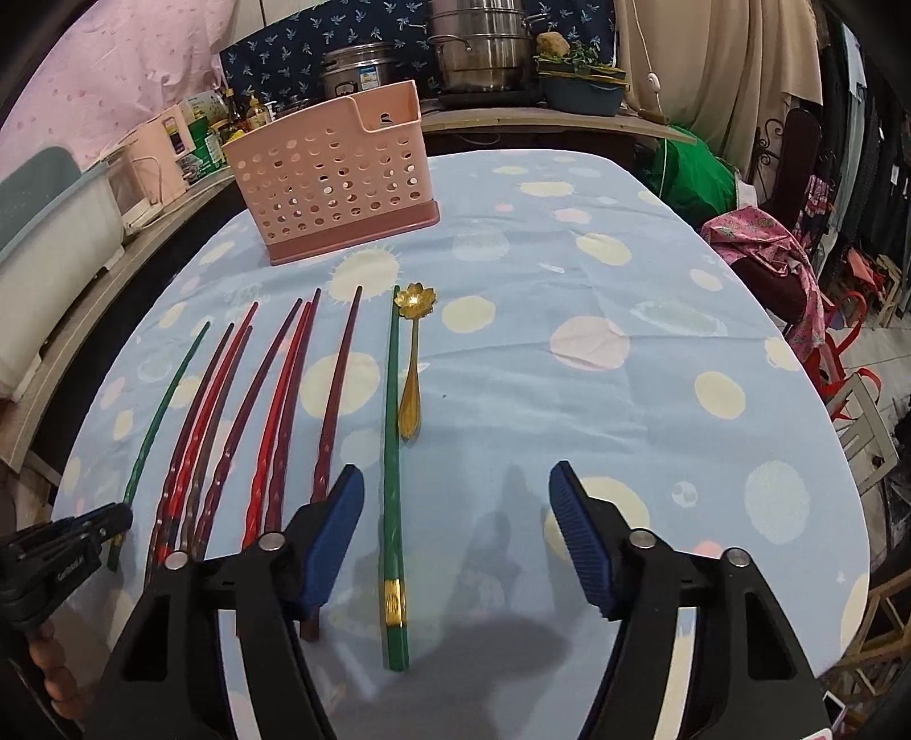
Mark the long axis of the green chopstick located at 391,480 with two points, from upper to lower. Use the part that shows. 397,286 and 399,670
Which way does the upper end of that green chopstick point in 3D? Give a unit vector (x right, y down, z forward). (-0.09, -0.73, 0.67)
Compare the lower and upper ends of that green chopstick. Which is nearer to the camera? lower
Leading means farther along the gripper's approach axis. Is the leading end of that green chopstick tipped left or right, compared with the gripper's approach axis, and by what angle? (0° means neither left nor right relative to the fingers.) 7 deg left
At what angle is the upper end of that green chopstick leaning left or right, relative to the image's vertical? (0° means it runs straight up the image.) 0 deg
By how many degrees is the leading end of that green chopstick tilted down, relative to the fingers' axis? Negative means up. -35
